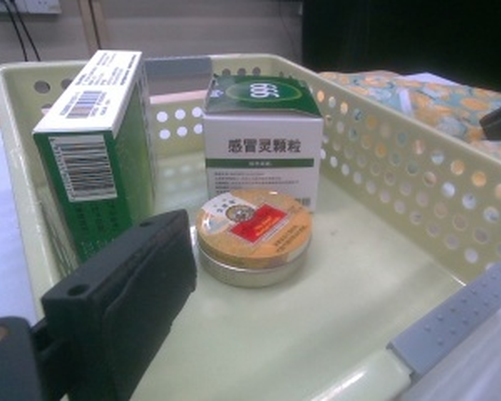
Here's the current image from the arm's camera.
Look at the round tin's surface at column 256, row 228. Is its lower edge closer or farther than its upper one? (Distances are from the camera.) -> Closer.
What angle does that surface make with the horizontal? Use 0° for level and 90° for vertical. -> 4 degrees.
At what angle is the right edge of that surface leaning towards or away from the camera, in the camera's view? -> Away by 1 degree.
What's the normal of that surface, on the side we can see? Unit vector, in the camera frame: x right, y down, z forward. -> (0.01, -0.78, -0.63)
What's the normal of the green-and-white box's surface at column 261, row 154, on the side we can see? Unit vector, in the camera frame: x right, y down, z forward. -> (0.03, 0.54, -0.84)
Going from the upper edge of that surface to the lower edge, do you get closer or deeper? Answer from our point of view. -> Deeper.
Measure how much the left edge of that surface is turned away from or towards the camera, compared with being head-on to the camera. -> Towards by 3 degrees.
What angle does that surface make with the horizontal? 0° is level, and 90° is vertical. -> 87 degrees.
